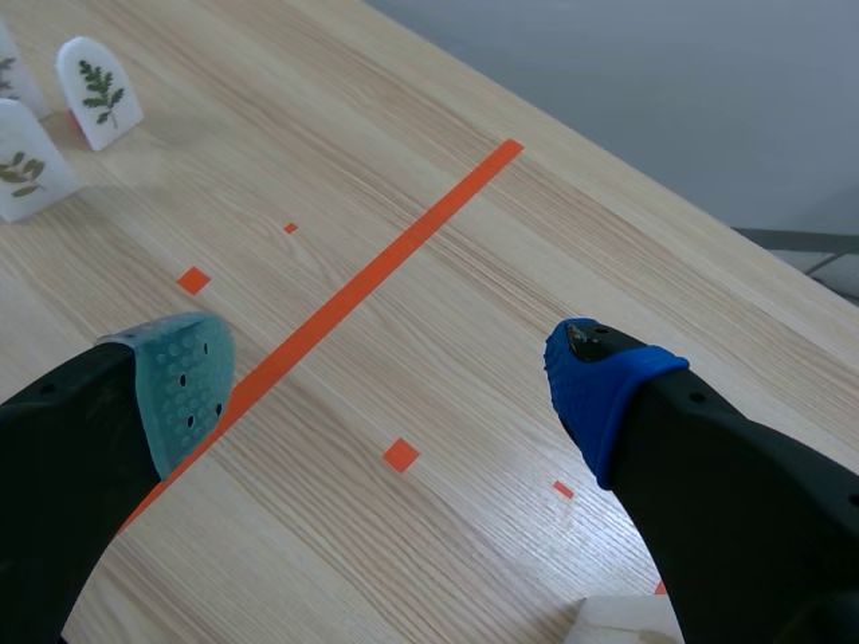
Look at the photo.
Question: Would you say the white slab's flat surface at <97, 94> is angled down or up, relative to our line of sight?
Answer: down

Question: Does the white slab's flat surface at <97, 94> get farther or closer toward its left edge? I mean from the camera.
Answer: closer

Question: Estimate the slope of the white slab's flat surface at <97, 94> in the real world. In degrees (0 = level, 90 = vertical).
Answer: 89 degrees

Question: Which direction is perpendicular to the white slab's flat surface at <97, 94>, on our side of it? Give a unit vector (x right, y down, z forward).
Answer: (0.83, 0.55, -0.14)

